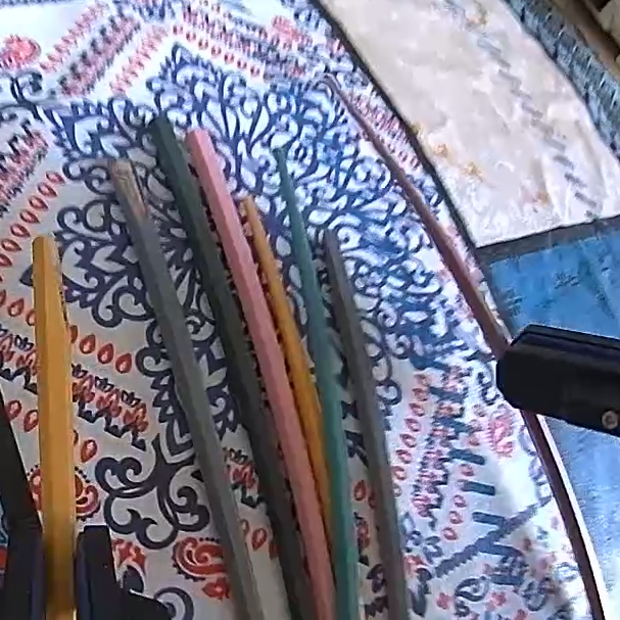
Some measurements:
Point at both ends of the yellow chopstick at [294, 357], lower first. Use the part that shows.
[331, 521] and [246, 196]
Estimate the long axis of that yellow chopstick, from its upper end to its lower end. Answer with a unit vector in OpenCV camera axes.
[0.27, 0.91, -0.31]
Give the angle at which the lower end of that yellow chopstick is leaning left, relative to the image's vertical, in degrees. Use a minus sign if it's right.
-15
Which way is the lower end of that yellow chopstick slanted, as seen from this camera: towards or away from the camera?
Towards.
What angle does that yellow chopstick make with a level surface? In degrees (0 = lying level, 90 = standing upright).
0°.
